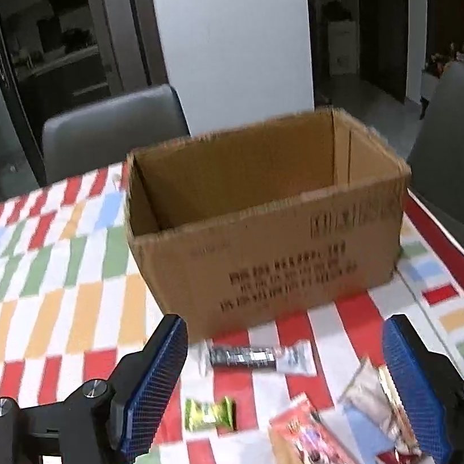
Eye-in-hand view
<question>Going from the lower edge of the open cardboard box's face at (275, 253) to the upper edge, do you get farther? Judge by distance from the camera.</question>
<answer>no</answer>
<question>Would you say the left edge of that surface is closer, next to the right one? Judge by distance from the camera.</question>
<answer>yes</answer>
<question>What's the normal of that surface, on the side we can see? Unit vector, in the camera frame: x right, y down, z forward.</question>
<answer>[0.20, 0.64, -0.74]</answer>
